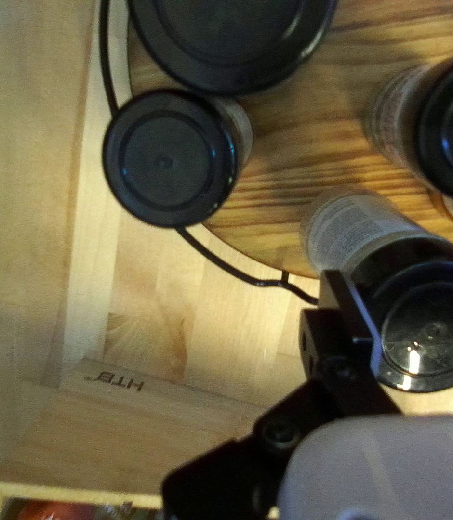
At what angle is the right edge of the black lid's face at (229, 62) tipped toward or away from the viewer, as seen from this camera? 5° toward the viewer
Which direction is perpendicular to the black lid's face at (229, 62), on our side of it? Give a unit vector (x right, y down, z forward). [-0.09, 0.38, -0.92]
